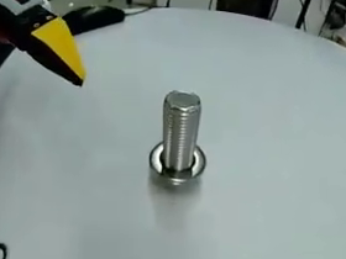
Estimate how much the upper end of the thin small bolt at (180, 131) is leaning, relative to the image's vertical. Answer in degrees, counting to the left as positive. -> -5
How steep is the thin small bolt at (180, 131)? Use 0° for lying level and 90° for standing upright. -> 88°
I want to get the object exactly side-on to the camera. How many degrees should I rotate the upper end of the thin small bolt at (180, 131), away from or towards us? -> Turn it away from us by 43°
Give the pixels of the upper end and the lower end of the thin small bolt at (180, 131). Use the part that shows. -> (182, 92) and (176, 170)
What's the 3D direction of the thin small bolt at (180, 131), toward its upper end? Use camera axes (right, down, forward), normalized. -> [0.04, -0.75, -0.66]
